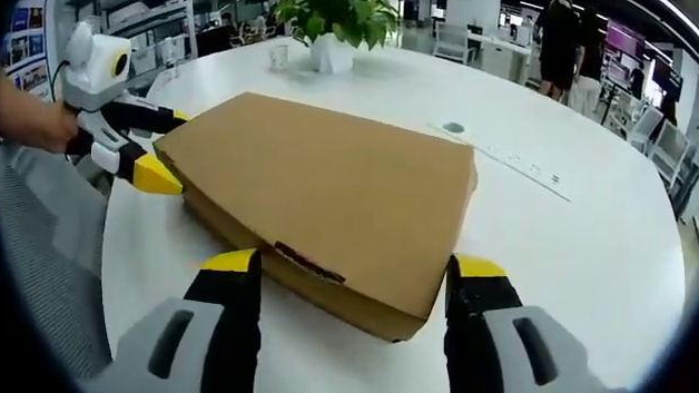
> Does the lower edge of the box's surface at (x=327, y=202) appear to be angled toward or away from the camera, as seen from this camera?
Toward
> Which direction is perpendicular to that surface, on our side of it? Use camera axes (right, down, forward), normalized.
x=-0.01, y=-0.71, z=-0.71
